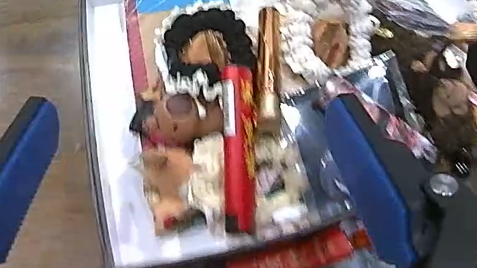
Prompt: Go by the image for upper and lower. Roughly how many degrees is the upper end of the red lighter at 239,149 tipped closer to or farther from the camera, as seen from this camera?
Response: 0 degrees

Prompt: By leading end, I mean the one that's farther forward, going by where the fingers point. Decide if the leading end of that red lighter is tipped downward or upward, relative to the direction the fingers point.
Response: Up

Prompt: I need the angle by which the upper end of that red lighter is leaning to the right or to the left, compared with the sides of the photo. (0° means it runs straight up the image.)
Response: Left by 2 degrees

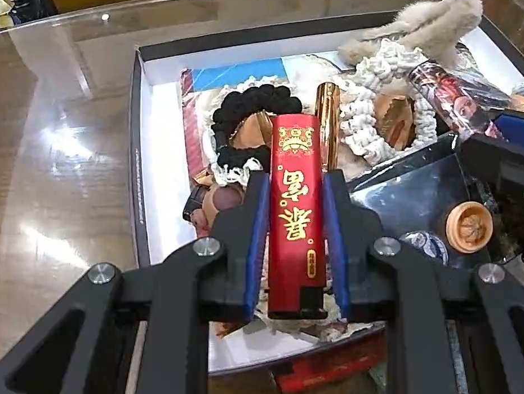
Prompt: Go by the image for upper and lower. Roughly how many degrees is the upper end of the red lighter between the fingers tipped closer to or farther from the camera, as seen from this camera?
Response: Farther by 18 degrees

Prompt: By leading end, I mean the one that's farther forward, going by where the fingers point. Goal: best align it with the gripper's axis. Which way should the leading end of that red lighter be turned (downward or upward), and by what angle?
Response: Turn it down by 37 degrees

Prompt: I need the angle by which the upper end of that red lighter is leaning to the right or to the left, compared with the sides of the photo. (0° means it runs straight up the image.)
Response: 0 degrees

